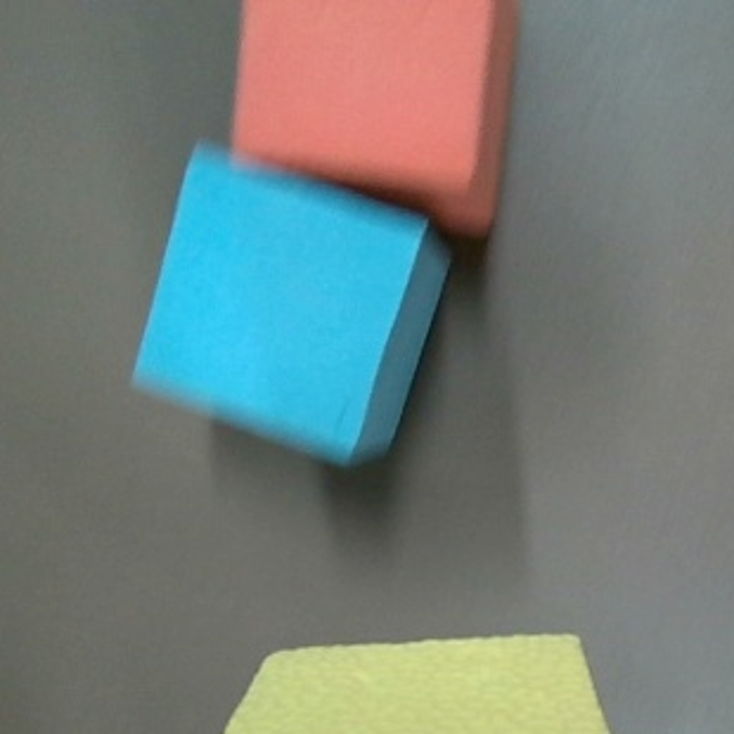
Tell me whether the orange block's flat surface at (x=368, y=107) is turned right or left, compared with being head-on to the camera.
Left.
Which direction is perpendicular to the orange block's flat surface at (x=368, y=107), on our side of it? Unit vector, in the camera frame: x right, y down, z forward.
[-0.20, 0.00, -0.98]
